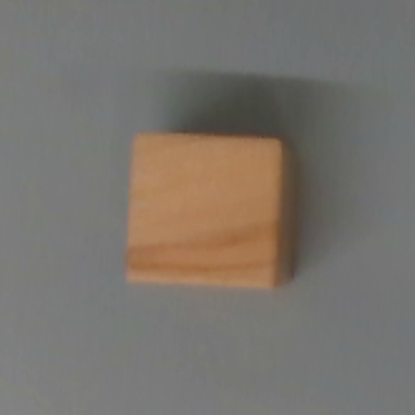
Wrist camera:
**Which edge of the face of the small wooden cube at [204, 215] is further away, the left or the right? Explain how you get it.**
Normal (right, down, forward): (-0.16, -0.01, -0.99)
Result: Left

